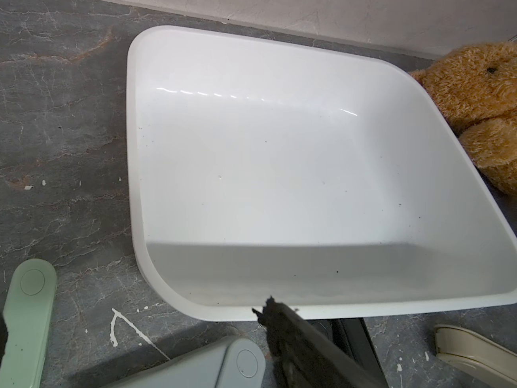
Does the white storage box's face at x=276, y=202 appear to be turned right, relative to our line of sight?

yep

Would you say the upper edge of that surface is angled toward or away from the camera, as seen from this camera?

away

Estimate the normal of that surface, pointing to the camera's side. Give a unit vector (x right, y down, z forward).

[0.54, -0.36, -0.77]

